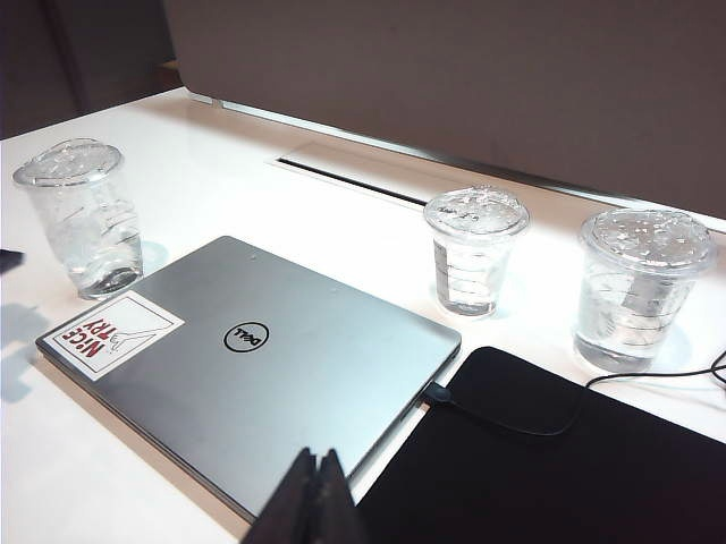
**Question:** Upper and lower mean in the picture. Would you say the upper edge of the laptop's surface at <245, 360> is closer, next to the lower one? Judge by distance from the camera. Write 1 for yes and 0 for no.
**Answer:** 0

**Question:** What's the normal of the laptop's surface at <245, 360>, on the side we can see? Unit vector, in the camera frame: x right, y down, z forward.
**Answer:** x=-0.04, y=-0.81, z=-0.58

